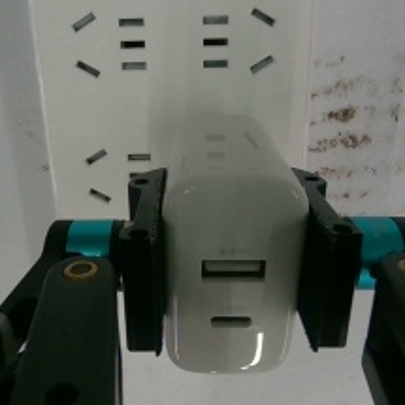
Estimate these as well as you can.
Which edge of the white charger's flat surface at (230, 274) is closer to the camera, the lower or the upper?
The upper edge.
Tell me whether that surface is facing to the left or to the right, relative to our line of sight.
To the right.
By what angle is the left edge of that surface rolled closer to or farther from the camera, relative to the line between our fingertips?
1 degree closer to the camera.
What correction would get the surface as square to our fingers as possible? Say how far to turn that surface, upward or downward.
Turn it 1 degree upward.
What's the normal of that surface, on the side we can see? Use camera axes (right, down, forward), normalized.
(0.08, 0.38, -0.92)
